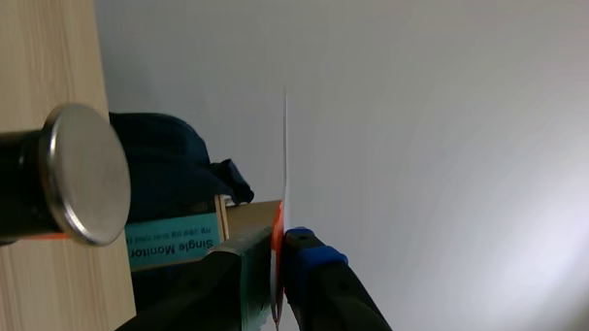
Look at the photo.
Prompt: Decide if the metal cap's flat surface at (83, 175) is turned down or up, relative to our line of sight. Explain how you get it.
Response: Normal (right, down, forward): [0.99, -0.14, -0.02]
Result: Up.

